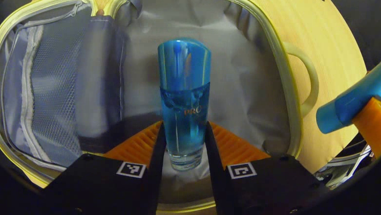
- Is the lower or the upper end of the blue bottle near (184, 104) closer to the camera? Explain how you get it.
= Ends: lower (185, 170); upper (183, 38)
Axis, upper to lower (right, down, forward): x=-0.01, y=0.83, z=0.55
Result: the upper end
